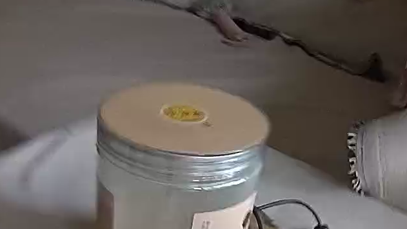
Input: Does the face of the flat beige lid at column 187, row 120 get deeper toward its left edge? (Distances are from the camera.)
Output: no
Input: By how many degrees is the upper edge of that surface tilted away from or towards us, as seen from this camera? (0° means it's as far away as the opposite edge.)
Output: 64° away
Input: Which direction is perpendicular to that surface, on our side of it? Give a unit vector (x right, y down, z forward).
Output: (0.11, -0.90, -0.42)
